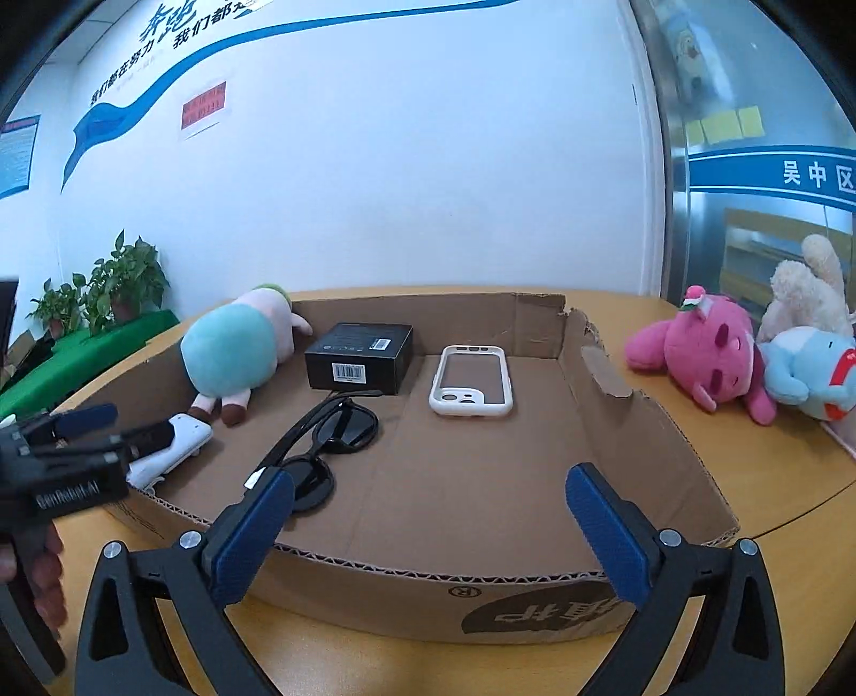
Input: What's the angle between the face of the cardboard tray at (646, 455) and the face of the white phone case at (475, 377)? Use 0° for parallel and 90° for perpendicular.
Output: 84°
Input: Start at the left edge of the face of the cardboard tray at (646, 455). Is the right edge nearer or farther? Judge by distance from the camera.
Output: nearer
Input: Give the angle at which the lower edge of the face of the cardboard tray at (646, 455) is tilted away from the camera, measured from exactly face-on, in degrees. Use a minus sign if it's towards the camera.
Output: -5
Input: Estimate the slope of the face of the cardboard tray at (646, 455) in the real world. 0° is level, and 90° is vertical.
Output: 85°
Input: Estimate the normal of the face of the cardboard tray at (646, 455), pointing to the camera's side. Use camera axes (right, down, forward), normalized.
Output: x=-0.99, y=-0.10, z=0.12
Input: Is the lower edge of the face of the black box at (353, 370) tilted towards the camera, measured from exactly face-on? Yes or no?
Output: no
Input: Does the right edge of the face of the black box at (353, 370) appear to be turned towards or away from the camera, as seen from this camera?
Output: towards the camera
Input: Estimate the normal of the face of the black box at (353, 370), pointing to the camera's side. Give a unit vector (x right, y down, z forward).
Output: x=-0.14, y=0.33, z=-0.93
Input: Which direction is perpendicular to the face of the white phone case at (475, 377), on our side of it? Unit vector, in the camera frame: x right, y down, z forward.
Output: x=-0.06, y=-0.91, z=-0.40
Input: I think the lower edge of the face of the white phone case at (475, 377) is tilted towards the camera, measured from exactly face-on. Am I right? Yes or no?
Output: yes
